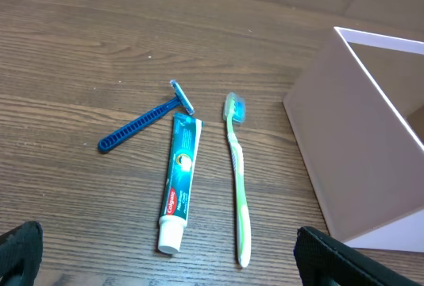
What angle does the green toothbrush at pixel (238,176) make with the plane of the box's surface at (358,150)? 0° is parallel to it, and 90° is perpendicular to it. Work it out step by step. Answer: Ends: lower (247,267); upper (229,92)
Axis, upper to lower (right, down, forward): [0.02, 0.78, -0.63]
Other normal: [-0.95, -0.13, -0.27]
Result: 3°
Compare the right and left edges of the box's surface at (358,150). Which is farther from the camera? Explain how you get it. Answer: Normal (right, down, forward): [-0.95, -0.13, -0.27]
Result: the left edge
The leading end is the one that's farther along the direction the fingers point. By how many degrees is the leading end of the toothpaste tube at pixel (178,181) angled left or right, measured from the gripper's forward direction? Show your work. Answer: Ends: upper (187,114); lower (168,253)
Axis, lower to upper (right, down, forward): [0.03, -0.74, 0.67]
Fingers: [-0.13, -0.43, 0.89]
Result: right by 8°
